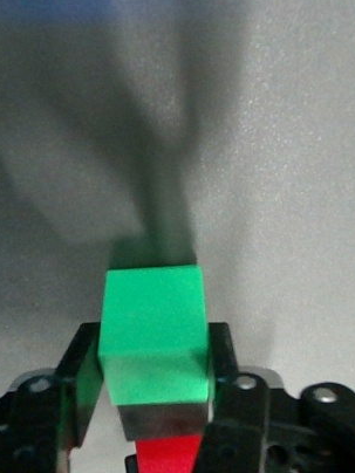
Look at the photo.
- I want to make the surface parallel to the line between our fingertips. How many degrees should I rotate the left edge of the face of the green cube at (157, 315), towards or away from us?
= Turn it 1 degree away from us.
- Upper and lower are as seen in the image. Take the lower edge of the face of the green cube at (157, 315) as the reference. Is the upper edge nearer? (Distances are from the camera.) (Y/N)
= N
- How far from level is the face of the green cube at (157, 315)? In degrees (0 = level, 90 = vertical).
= 84 degrees.
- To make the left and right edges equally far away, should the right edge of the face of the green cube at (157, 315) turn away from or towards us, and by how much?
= Turn it 3 degrees away from us.
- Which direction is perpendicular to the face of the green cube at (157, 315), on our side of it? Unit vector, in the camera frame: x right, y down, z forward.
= (-0.01, -0.77, -0.63)
